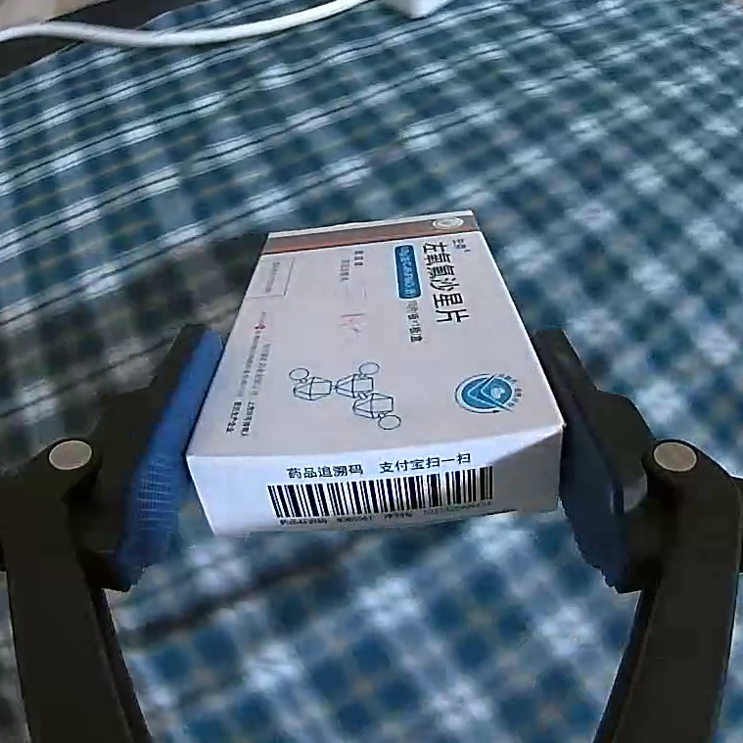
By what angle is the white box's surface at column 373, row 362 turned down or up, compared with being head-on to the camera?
up by 55°
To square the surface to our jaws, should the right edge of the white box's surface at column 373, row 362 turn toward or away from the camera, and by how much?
turn it away from the camera by 6°
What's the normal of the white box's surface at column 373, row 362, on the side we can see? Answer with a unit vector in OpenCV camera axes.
(-0.09, -0.81, -0.58)
